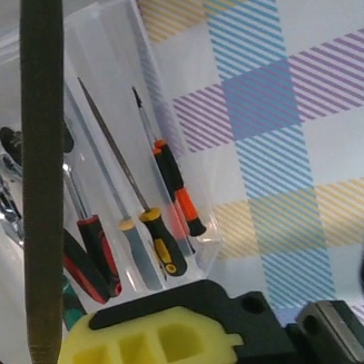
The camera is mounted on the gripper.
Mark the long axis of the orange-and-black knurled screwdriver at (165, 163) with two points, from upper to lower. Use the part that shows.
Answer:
(130, 89) and (200, 235)
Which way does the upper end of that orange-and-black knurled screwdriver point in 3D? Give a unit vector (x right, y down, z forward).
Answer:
[-0.41, -0.86, -0.30]
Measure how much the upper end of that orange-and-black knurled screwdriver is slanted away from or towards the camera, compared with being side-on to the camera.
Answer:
15 degrees towards the camera
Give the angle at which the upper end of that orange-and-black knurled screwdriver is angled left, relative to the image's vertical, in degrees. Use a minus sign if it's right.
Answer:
26
